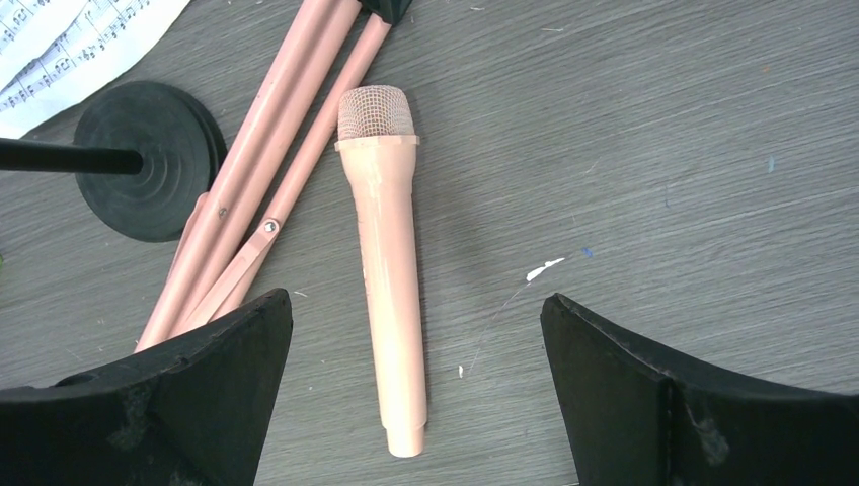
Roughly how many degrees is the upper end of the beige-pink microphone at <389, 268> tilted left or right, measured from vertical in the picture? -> 6 deg left
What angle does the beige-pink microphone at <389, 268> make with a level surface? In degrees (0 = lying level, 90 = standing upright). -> 5 deg
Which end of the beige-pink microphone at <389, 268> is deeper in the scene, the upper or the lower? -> lower
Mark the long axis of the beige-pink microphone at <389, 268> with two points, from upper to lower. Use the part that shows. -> <369, 86> and <410, 456>
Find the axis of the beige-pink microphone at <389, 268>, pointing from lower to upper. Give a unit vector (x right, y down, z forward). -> [-0.09, -0.98, -0.20]
